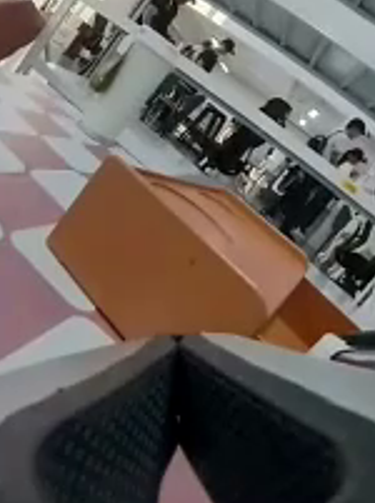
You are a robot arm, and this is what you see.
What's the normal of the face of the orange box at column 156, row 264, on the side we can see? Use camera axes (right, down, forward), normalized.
x=-0.37, y=0.06, z=-0.93

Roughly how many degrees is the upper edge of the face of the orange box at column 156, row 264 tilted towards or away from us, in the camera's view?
5° towards us

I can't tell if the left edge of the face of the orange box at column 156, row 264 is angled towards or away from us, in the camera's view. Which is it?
away from us

